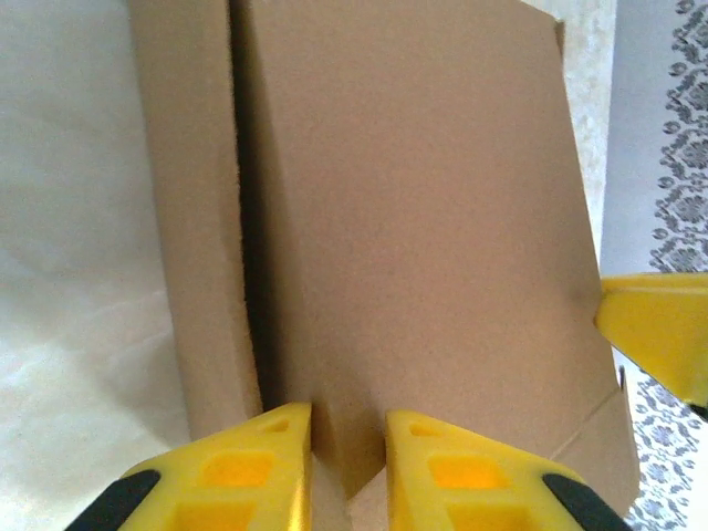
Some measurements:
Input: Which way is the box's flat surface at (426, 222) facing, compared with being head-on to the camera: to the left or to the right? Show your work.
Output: Normal (right, down, forward): (0.64, -0.08, -0.76)
Result: right
